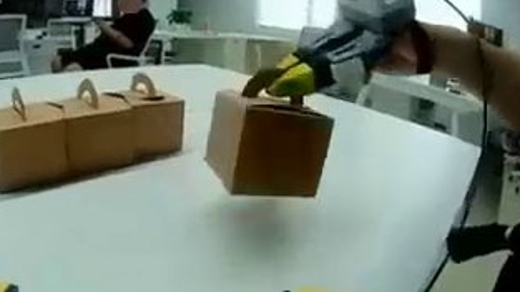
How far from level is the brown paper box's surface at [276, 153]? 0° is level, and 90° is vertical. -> 83 degrees.
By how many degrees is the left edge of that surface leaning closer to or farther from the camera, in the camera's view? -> 26 degrees closer to the camera.
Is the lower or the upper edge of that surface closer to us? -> The upper edge.
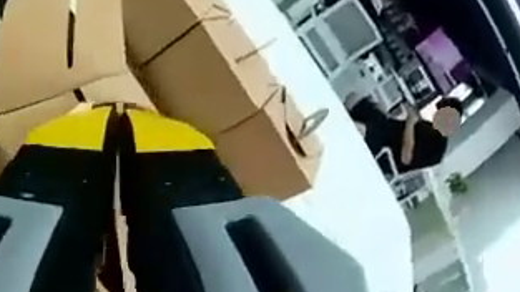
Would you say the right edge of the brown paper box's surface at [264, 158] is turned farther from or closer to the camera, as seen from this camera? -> Closer to the camera.
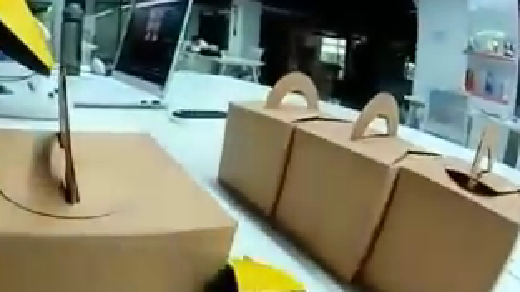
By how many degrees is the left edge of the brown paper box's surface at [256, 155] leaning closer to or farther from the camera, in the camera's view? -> 52 degrees farther from the camera.
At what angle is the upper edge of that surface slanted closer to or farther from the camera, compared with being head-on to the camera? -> 3 degrees closer to the camera.
